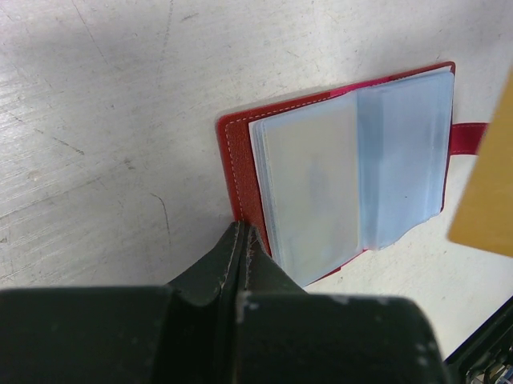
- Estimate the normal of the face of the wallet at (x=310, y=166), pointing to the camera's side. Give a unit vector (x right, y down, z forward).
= [0.44, 0.25, -0.86]
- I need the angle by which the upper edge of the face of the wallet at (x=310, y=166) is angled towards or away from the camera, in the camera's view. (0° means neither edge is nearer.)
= 13° towards
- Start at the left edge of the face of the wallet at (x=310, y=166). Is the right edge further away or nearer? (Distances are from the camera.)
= further away
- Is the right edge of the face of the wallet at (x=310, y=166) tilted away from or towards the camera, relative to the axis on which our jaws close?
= away
